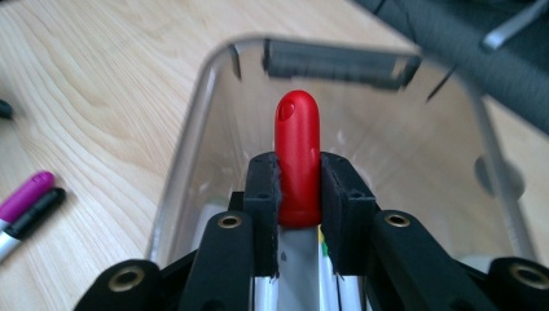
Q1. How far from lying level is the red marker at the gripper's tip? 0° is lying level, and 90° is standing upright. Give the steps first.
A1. Ends: upper <299, 91>; lower <300, 227>
Axis, lower to upper (right, down, forward): x=0.02, y=-0.97, z=0.26
Up: x=0.06, y=-0.44, z=-0.89
Result: 12 degrees

